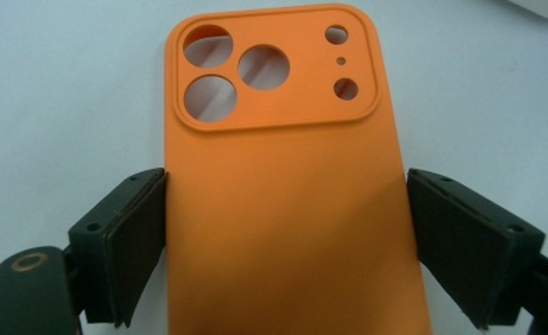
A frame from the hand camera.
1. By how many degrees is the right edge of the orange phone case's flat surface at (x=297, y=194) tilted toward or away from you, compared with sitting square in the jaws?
1 degree toward
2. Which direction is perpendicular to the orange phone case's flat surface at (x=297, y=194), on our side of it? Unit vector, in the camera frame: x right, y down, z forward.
(0.05, -0.15, -0.99)
